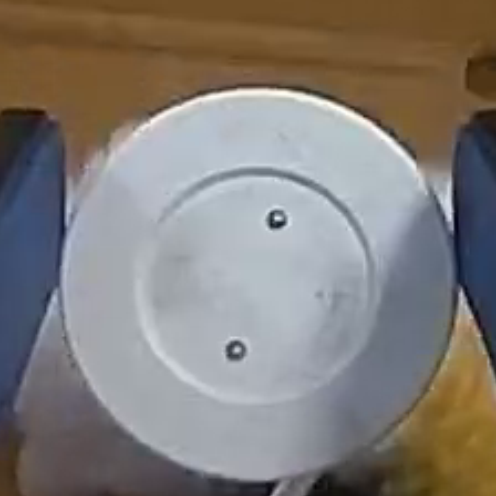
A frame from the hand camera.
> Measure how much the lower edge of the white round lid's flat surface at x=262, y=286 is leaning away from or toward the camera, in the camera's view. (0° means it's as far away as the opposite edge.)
Toward by 1°
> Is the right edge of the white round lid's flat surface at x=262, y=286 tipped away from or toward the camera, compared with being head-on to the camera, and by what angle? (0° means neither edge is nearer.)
0°
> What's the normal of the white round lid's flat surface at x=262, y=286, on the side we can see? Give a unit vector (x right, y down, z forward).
(-0.01, -0.05, -1.00)
